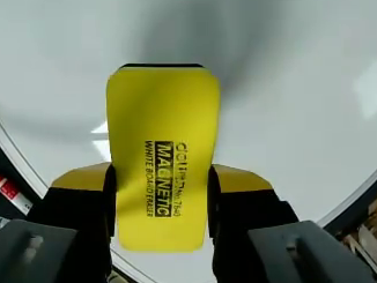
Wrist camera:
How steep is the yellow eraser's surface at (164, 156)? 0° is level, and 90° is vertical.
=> 1 degree
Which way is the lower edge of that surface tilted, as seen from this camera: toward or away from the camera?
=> away
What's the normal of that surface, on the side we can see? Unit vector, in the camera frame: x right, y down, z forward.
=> x=0.08, y=0.40, z=-0.91
